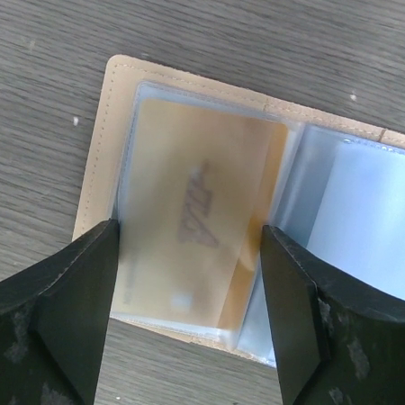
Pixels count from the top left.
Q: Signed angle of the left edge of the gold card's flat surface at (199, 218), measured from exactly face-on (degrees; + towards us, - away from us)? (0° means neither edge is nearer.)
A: -4
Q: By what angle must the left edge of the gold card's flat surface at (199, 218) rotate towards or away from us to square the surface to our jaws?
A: turn it 4° towards us
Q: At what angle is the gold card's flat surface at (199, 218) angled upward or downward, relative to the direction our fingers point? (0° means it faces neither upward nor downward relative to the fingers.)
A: 39° up
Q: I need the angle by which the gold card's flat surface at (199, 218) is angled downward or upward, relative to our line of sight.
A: 16° down
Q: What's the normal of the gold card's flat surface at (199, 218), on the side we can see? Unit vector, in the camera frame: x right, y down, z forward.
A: [-0.06, 0.23, -0.97]
